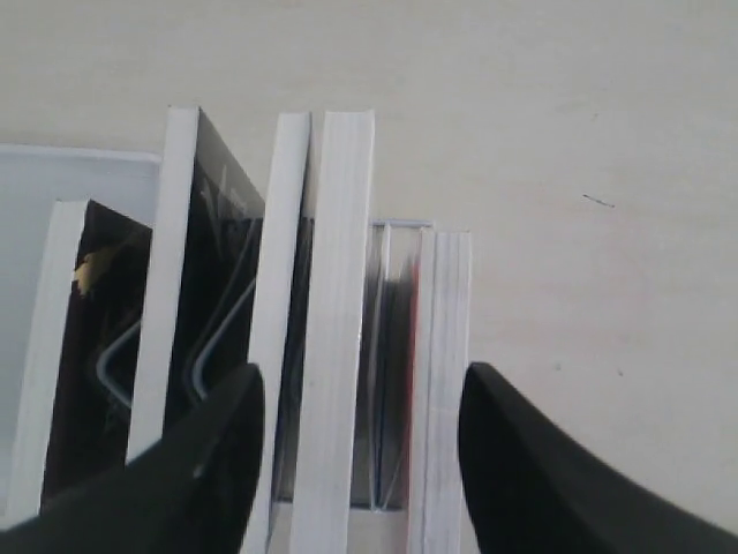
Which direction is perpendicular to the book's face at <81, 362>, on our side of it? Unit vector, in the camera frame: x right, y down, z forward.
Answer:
(1.00, 0.07, -0.02)
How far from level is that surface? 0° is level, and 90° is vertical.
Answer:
88°
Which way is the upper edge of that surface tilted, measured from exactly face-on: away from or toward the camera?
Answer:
toward the camera
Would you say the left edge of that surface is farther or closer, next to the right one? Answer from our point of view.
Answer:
closer
